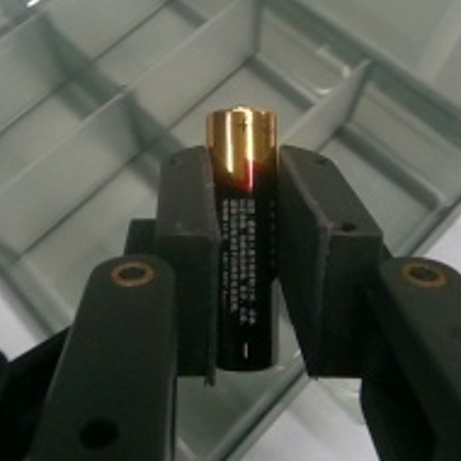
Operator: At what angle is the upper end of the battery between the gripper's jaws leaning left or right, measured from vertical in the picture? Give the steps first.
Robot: Ends: upper (242, 107); lower (251, 370)
Result: Left by 2°
